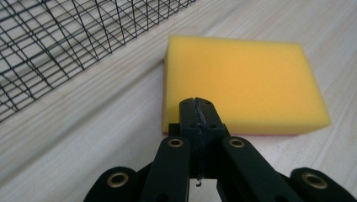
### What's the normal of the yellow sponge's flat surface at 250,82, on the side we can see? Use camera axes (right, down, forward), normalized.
x=0.08, y=-0.38, z=-0.92

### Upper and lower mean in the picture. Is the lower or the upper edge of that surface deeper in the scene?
Upper

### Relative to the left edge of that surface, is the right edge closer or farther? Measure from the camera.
Farther

